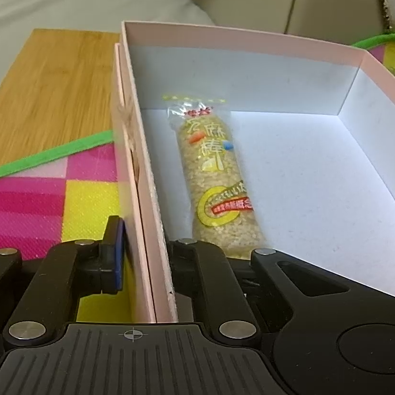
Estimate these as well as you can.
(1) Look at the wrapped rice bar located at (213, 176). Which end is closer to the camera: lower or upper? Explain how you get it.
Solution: Ends: upper (184, 90); lower (239, 262)
Axis, lower to upper (right, down, forward): [-0.21, -0.78, 0.59]
Result: lower
